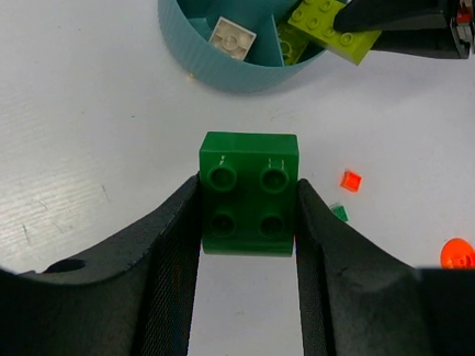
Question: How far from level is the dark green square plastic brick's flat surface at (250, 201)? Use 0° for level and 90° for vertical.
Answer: 31°.

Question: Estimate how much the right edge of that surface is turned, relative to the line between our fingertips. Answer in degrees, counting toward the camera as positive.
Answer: -2

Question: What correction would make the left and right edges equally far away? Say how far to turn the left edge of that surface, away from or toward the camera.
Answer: 0°.

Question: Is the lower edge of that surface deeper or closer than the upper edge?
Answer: Deeper.

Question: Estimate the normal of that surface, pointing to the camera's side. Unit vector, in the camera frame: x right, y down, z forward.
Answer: (-0.03, 0.35, -0.94)

